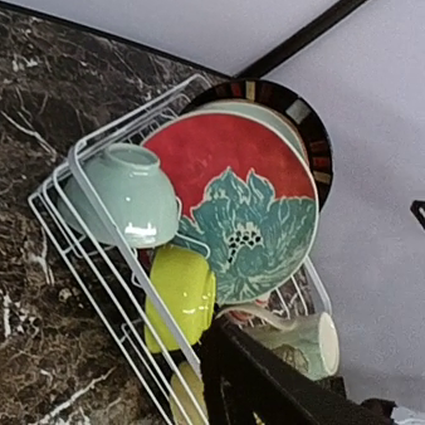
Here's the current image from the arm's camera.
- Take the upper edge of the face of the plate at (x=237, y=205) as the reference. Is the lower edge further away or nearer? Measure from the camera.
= Further away
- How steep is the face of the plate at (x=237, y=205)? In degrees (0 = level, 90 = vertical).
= 82 deg
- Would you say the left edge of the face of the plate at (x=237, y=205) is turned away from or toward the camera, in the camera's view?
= Away from the camera
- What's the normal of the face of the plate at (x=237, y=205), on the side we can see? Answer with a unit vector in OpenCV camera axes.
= [-0.24, 0.38, -0.89]
